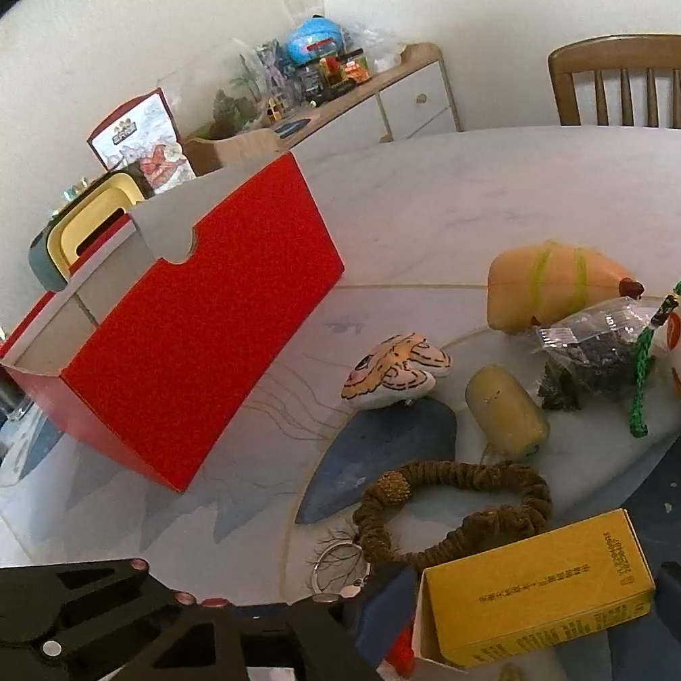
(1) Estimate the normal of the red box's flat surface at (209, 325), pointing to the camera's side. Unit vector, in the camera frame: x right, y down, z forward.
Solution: (0.74, 0.06, -0.67)
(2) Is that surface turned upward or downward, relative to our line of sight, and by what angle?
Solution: 1° downward
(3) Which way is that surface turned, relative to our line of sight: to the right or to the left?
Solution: To the right
